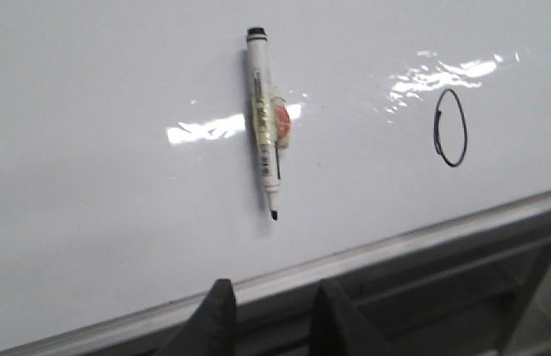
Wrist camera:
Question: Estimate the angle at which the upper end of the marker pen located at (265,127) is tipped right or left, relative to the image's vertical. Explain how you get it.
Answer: Ends: upper (254,27); lower (275,219)
Result: Left by 6 degrees.

